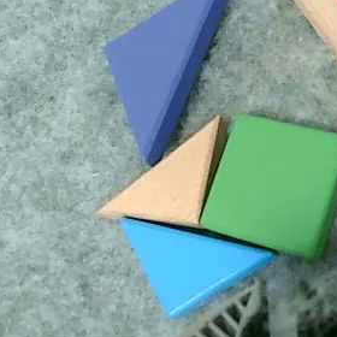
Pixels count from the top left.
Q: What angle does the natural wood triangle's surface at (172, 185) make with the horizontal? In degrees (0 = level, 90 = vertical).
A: 7 deg.
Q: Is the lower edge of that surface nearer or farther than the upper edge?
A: Nearer.
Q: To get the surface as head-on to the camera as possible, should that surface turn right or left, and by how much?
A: Turn it 34 deg right.
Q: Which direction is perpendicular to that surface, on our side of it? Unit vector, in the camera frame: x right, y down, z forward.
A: [-0.53, -0.35, -0.77]
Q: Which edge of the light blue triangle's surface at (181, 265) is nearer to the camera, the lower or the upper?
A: The lower edge.
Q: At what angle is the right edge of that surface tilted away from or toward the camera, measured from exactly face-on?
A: 29 deg toward the camera.
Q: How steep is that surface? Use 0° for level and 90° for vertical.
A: 3 deg.
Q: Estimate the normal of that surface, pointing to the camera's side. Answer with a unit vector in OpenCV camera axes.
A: [-0.49, -0.32, -0.81]
